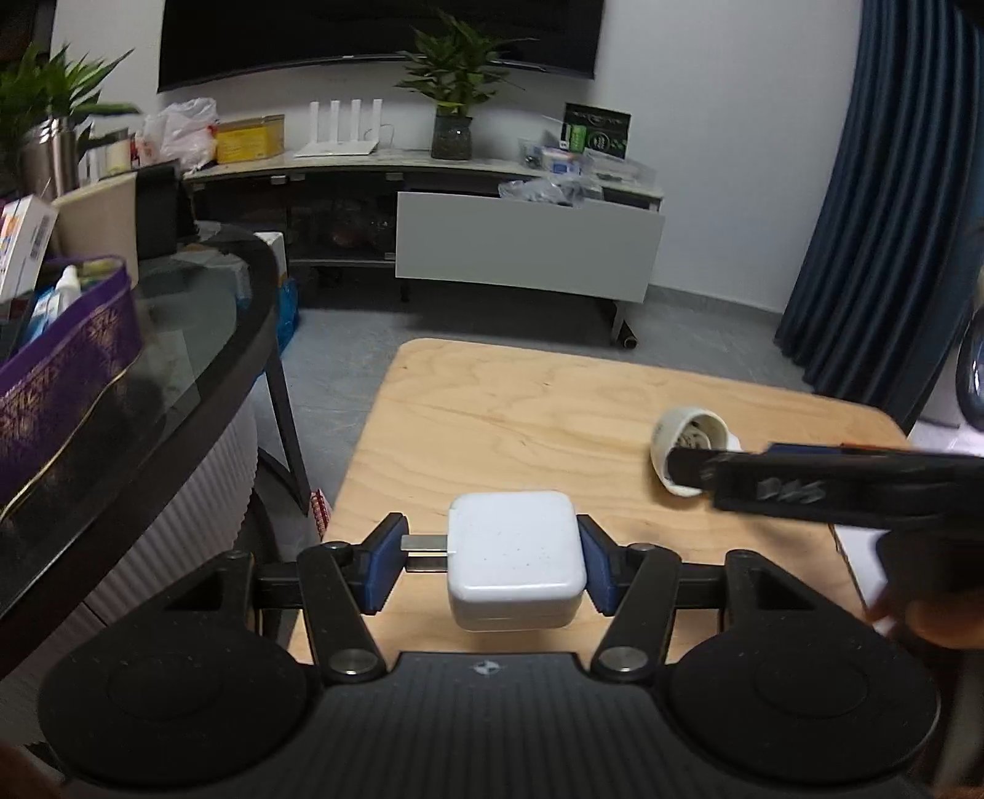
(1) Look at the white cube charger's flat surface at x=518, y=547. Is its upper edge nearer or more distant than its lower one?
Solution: More distant
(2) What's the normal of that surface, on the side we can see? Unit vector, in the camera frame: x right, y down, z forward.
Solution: x=-0.02, y=-0.78, z=-0.63
